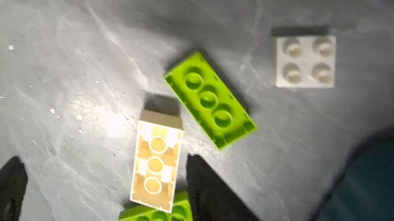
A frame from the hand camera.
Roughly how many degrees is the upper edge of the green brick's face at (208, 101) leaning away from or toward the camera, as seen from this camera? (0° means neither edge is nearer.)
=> toward by 23°
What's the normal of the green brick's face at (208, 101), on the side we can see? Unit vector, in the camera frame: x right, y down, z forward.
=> [0.09, 0.41, -0.91]
